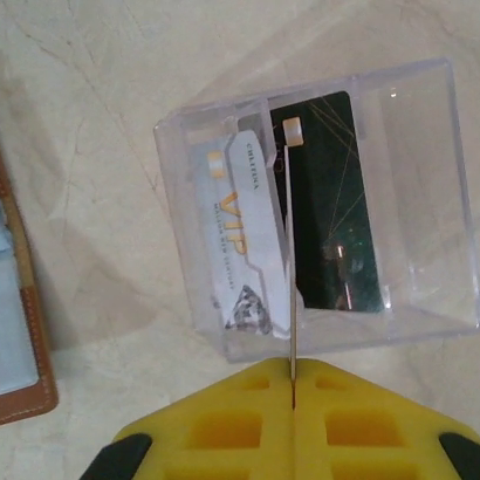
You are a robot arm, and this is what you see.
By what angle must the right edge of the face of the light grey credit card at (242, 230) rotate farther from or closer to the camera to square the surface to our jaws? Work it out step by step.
Normal (right, down, forward): [-0.71, 0.23, -0.66]
Line between the fingertips: [0.99, -0.01, -0.11]
Result: turn it 40° farther from the camera

